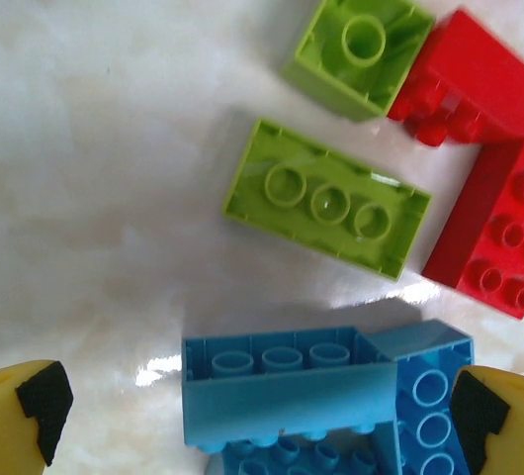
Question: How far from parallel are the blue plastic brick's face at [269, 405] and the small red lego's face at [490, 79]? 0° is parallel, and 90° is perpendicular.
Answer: 5°

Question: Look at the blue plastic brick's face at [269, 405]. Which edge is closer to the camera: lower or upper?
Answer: upper

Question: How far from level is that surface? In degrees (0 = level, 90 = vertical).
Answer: 5°

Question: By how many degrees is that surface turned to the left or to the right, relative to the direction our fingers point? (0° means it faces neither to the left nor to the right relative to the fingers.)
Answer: right by 8°

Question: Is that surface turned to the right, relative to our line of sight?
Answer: yes

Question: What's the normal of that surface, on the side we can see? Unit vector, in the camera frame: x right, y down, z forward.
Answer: x=0.13, y=0.08, z=-0.99

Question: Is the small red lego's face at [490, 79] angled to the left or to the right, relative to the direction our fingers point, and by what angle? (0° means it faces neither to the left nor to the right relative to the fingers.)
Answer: right by 11°

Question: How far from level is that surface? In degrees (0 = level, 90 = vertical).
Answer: 1°

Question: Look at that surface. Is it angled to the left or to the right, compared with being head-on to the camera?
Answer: right

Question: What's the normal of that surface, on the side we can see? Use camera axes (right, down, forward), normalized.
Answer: x=0.19, y=0.15, z=-0.97

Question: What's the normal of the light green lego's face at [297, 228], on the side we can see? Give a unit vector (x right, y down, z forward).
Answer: x=0.21, y=0.21, z=-0.95

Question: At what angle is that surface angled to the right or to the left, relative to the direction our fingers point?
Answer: right by 12°

